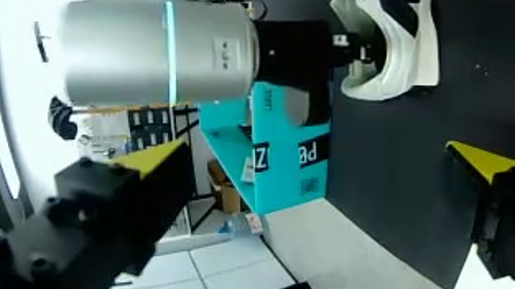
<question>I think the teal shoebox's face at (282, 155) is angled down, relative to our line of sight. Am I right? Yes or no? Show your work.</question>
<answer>Normal (right, down, forward): x=0.40, y=0.42, z=-0.81
Result: Yes</answer>
